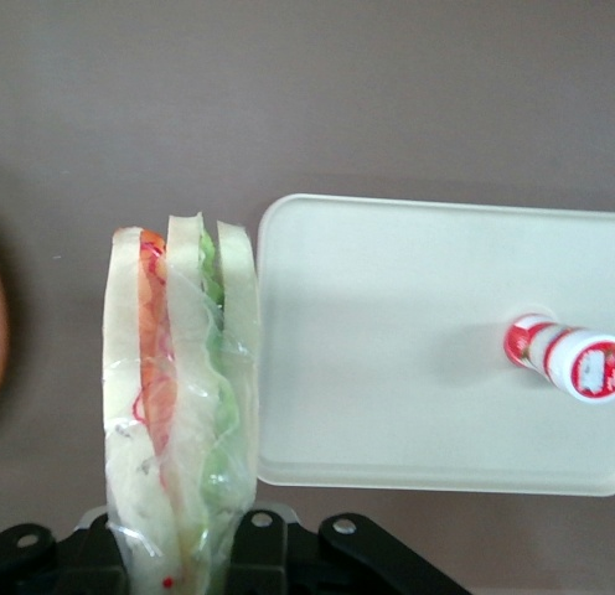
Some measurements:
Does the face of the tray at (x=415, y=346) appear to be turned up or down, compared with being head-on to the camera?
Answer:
Down
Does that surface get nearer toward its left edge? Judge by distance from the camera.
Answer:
Yes
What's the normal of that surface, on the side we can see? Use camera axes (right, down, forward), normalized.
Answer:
x=0.20, y=0.18, z=-0.96
